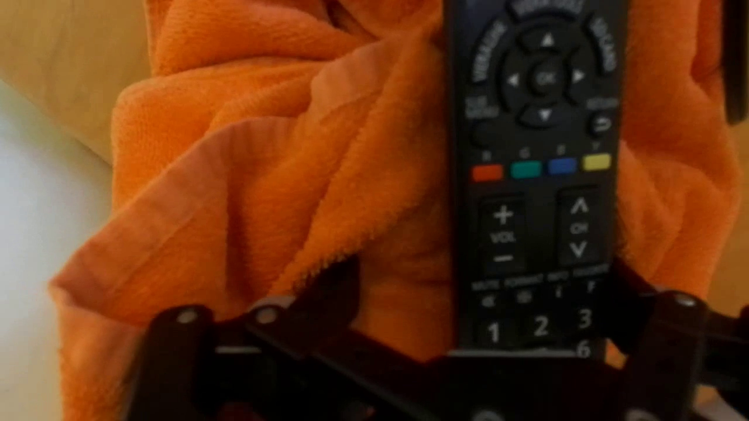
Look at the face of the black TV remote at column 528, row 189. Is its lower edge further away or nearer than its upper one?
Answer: Further away.
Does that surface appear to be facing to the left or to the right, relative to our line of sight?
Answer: Right.
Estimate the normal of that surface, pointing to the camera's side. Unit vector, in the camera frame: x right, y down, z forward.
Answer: [0.10, 0.21, -0.97]
